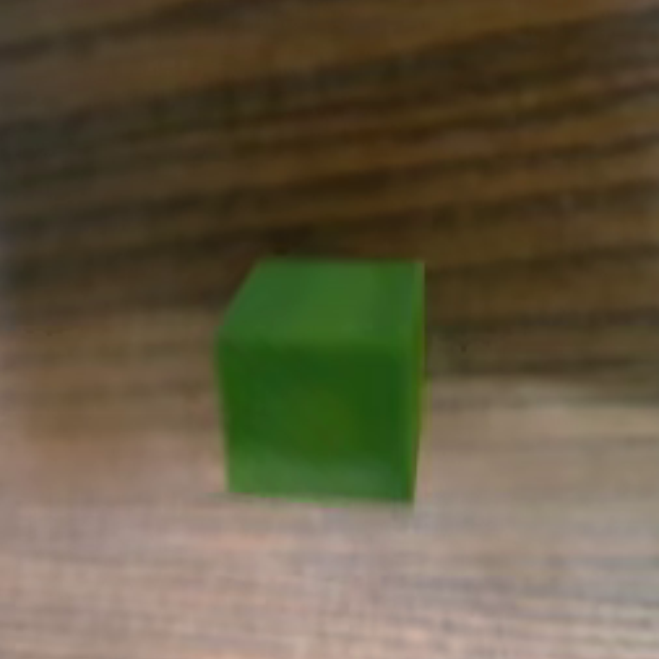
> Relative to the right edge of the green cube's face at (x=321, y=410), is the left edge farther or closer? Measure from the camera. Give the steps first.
Normal (right, down, forward): x=-0.17, y=0.37, z=-0.91
Result: Farther
